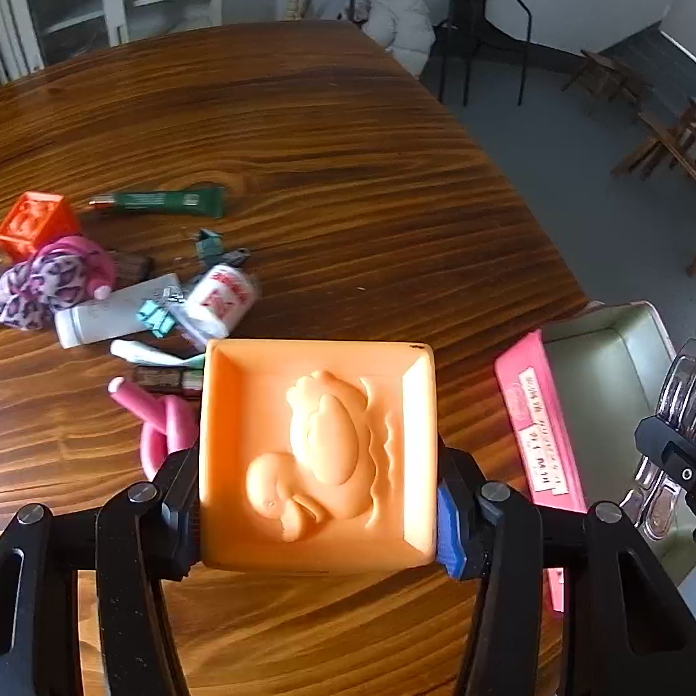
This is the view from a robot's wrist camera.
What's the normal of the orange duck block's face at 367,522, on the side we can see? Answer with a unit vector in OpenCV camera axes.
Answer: [0.18, -0.25, -0.95]
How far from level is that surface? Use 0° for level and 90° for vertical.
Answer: 9 deg
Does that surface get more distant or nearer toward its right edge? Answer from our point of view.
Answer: More distant
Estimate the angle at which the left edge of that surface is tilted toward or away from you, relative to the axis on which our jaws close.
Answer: 5 deg toward
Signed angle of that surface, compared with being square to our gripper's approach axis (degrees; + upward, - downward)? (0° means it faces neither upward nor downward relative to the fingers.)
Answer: 35
